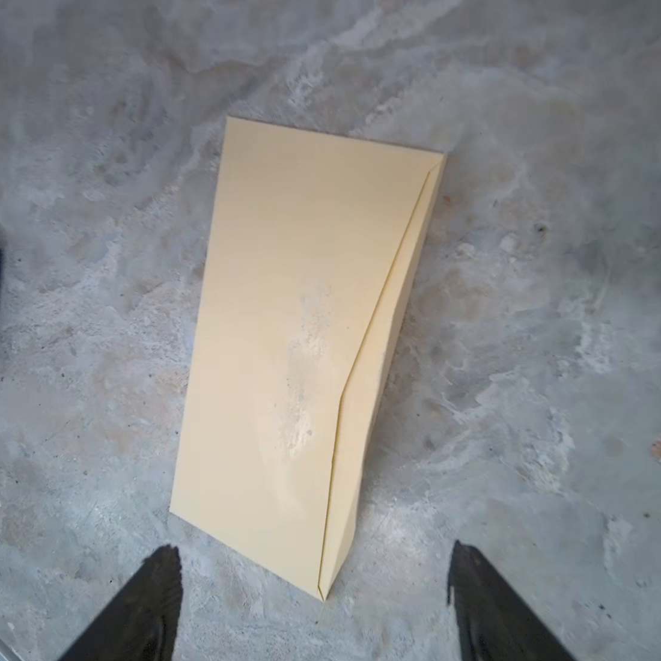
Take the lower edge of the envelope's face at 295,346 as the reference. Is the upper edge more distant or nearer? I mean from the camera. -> nearer
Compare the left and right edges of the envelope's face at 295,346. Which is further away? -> the left edge
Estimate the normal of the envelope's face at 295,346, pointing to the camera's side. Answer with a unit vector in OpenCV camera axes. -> (-0.35, 0.14, -0.93)
